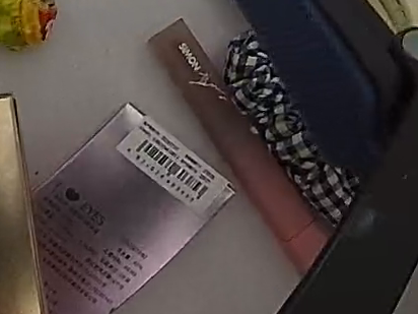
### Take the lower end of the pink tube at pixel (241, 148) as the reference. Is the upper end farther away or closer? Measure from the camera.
Closer

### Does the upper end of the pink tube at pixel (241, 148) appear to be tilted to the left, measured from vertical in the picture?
Yep

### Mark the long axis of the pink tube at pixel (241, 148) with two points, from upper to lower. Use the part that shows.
(162, 29) and (318, 263)

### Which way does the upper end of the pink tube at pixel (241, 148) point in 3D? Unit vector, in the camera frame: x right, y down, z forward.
[-0.54, -0.83, -0.13]

